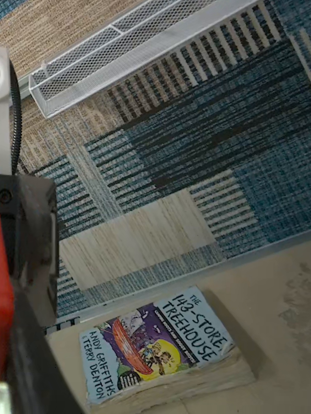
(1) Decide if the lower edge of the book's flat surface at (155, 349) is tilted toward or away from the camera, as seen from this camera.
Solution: toward
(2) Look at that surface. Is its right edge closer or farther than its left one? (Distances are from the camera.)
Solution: closer
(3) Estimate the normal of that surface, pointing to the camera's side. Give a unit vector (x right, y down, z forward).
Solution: [-0.41, -0.78, -0.46]
